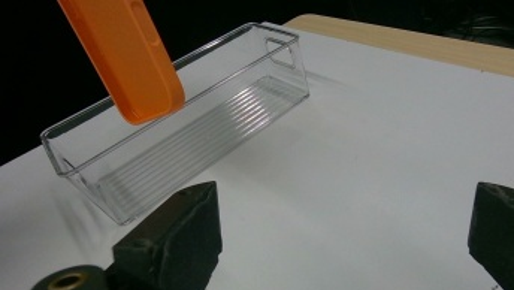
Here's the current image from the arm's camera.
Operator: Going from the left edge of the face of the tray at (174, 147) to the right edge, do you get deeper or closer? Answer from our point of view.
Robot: closer
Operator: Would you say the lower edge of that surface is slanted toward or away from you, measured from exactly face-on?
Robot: toward me
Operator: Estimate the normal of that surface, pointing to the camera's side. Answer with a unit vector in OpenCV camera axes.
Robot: x=-0.29, y=-0.73, z=-0.61
